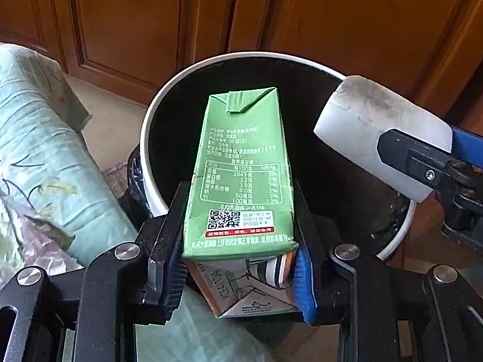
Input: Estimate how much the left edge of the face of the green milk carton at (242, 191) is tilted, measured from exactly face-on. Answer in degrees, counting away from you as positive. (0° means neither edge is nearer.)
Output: 5
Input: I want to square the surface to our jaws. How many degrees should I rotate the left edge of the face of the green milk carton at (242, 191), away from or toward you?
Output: Turn it 5° toward me.
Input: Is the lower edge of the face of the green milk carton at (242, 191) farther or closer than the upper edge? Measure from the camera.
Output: Closer.
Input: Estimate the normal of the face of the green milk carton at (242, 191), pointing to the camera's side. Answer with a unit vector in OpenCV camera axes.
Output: (-0.07, -0.69, -0.72)
